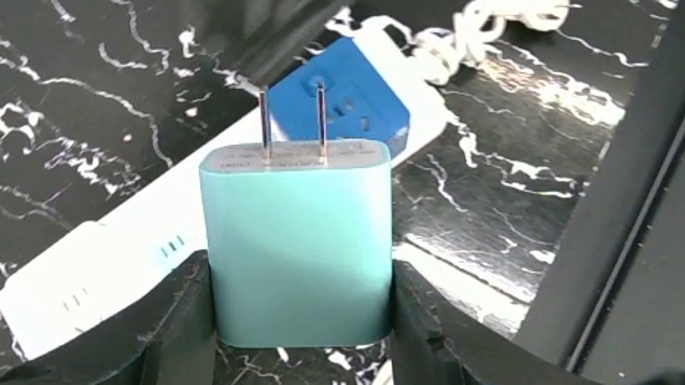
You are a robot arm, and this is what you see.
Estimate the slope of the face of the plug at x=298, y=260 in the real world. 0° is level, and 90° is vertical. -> 29 deg
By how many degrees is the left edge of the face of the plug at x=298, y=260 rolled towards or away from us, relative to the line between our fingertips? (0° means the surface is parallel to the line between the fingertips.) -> 0 deg
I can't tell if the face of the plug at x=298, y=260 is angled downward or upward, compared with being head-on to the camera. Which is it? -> Downward
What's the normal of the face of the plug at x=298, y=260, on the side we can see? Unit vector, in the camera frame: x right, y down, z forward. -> x=0.04, y=0.31, z=-0.95
